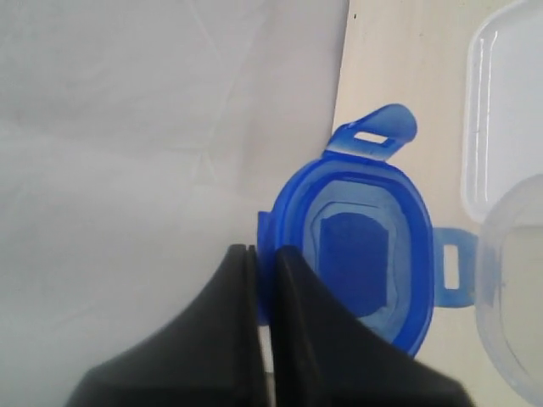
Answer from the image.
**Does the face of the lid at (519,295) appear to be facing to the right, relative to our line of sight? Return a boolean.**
False

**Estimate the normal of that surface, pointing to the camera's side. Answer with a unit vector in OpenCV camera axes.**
x=-0.91, y=-0.17, z=-0.39

